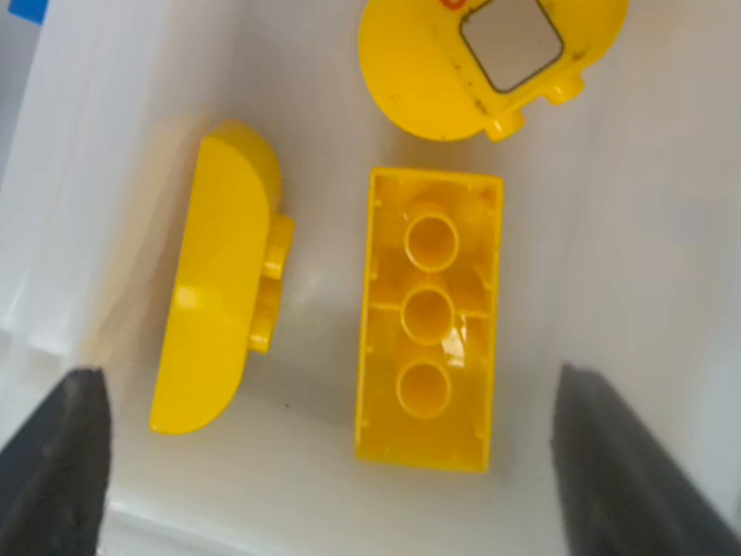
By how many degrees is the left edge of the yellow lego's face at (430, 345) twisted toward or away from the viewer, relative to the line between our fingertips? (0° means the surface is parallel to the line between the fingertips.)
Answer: 7° away
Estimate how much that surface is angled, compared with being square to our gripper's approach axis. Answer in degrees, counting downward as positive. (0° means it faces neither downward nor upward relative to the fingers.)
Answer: -31
